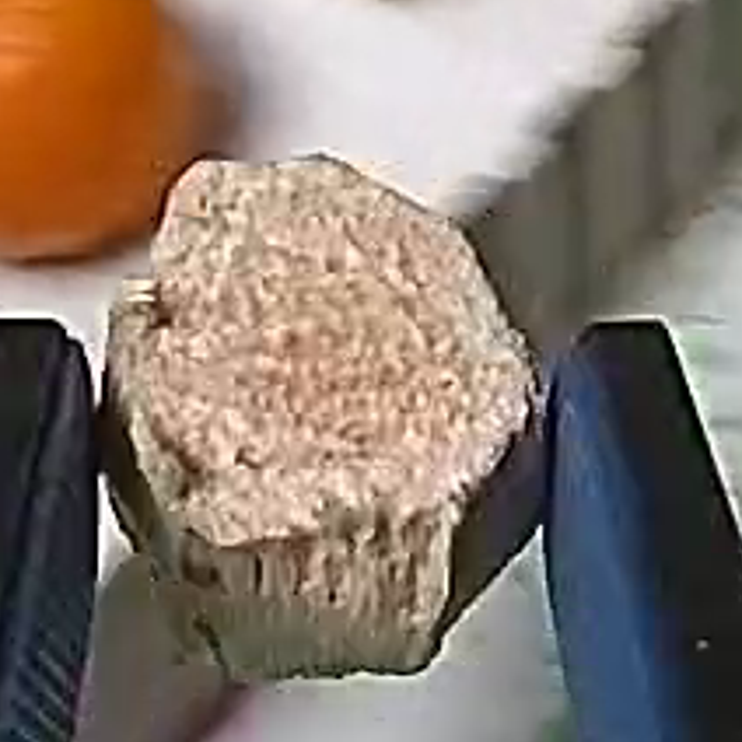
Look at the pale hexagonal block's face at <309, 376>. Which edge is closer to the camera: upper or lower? Lower.
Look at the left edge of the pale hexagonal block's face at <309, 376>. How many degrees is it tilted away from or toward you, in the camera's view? Away by 2 degrees.
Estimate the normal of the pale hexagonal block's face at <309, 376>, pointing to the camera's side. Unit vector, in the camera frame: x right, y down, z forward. x=-0.01, y=-0.45, z=-0.89
